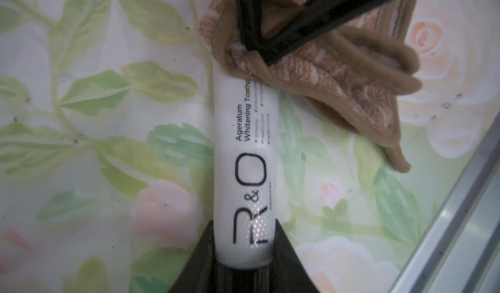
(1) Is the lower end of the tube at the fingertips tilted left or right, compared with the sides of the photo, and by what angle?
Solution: 1° left
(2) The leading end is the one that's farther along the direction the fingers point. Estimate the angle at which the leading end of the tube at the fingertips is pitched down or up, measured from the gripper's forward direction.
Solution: 46° up
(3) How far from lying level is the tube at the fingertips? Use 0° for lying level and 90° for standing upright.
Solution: 9°
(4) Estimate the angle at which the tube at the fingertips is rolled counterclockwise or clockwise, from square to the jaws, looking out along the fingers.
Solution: 2° clockwise
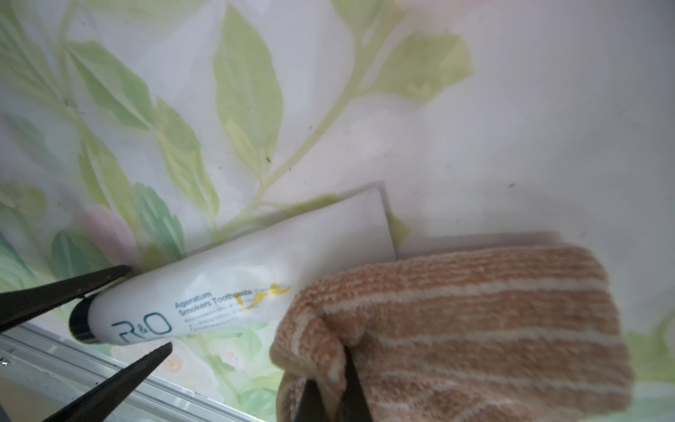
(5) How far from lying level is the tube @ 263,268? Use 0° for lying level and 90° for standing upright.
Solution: 9°
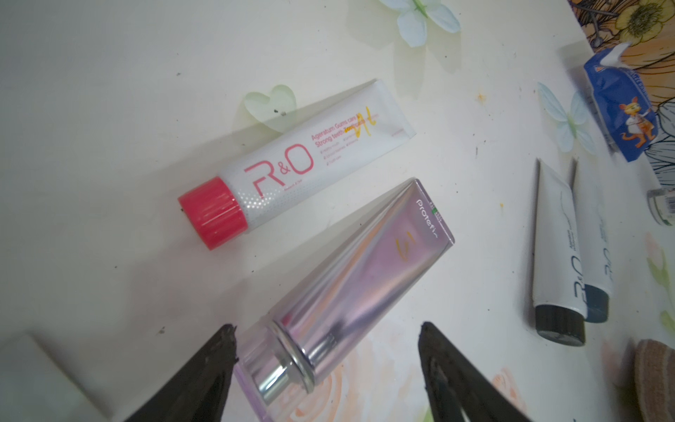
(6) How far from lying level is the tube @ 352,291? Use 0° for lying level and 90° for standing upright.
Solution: 2°
